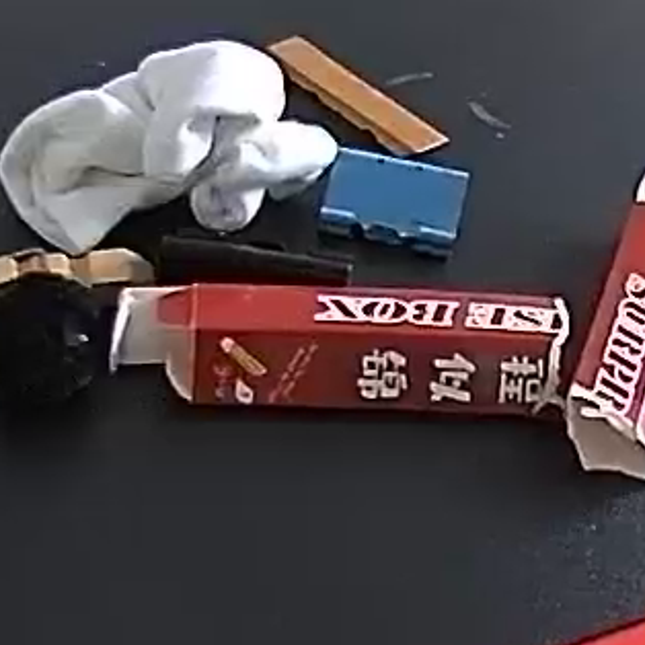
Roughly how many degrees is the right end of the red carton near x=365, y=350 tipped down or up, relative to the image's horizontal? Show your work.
Ends: right x=566, y=363; left x=164, y=342
Result: Down by 3 degrees
